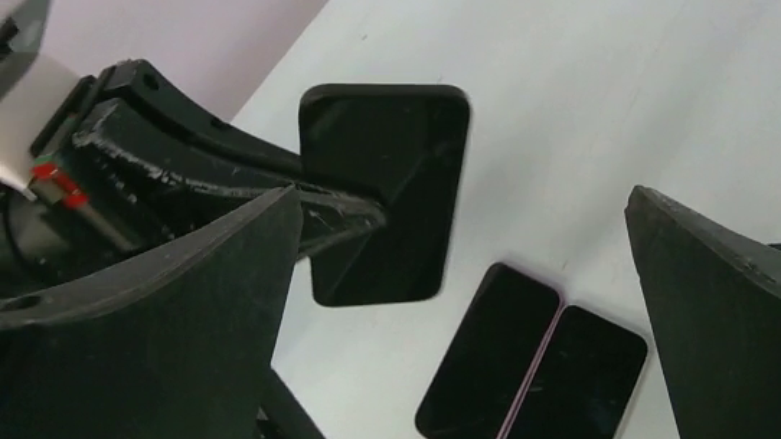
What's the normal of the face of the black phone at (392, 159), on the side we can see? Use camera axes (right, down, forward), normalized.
[0.07, 0.65, -0.76]
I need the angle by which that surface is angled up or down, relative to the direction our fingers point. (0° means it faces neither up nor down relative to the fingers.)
18° up
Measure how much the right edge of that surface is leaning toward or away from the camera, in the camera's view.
5° away
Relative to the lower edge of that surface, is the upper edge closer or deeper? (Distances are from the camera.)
closer
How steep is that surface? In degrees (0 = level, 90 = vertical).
70°
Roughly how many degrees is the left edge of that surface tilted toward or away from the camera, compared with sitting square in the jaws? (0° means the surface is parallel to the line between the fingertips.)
10° toward
